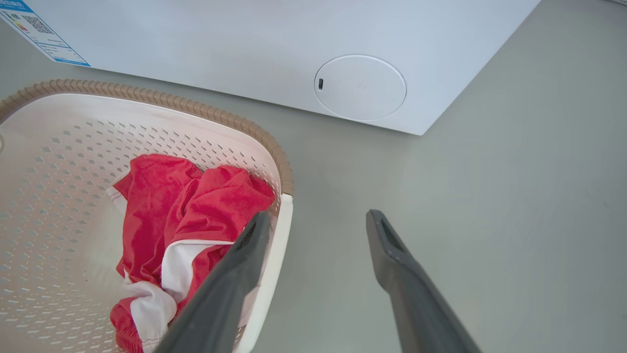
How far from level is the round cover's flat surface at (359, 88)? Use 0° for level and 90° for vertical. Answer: 89°
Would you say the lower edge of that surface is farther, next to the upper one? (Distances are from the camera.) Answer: yep
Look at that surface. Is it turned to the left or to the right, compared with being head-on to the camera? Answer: left
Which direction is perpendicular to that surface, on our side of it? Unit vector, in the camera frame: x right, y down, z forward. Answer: (-0.23, 0.91, -0.34)
